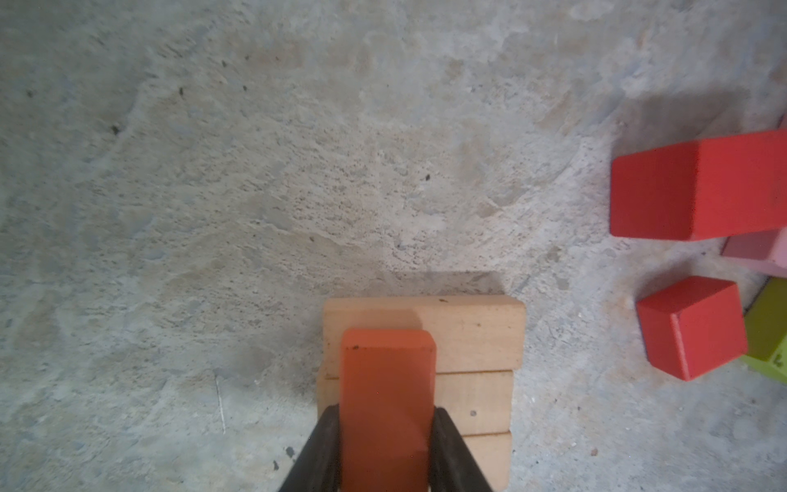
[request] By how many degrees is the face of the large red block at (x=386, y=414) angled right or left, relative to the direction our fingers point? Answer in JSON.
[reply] {"direction": "none", "degrees": 0}
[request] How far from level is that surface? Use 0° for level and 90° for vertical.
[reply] 7 deg.
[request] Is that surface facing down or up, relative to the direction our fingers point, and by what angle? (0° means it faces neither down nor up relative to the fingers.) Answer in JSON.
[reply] {"direction": "up", "degrees": 23}
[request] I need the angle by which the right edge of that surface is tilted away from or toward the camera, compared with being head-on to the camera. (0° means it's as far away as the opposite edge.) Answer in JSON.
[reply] {"direction": "away", "degrees": 2}
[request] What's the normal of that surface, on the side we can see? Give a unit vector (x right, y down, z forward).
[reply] [0.05, 0.01, -1.00]
